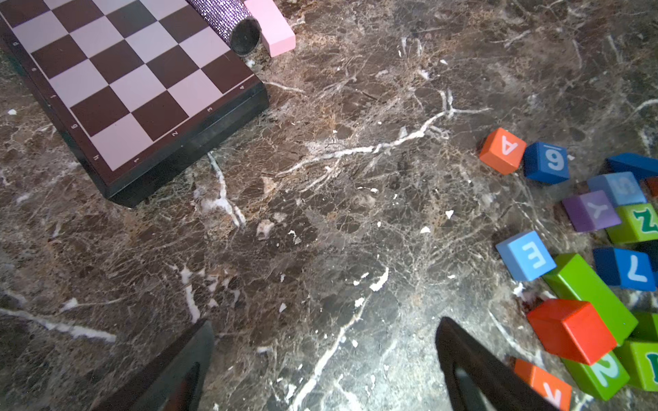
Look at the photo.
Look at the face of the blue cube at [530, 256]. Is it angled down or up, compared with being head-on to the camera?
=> up
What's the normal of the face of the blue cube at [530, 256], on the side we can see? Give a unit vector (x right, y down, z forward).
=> [0.07, -0.27, -0.96]
